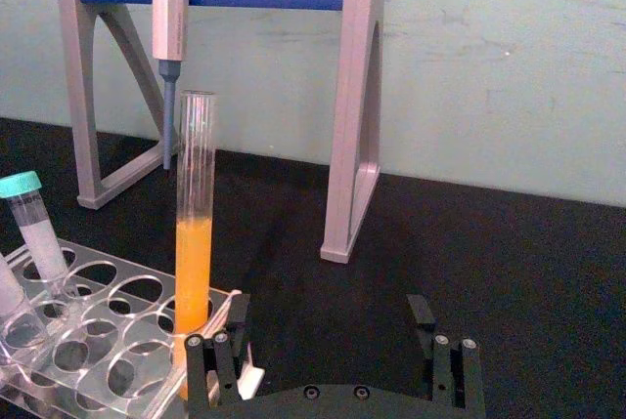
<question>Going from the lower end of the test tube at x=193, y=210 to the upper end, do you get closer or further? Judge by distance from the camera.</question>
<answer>closer</answer>
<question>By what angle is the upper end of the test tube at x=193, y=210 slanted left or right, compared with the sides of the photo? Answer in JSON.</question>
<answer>{"direction": "right", "degrees": 1}</answer>
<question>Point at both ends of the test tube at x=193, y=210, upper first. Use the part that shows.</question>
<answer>x=195, y=91 and x=192, y=334</answer>
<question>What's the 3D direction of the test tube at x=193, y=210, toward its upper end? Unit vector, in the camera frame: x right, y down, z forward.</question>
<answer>[0.09, -0.94, -0.32]</answer>
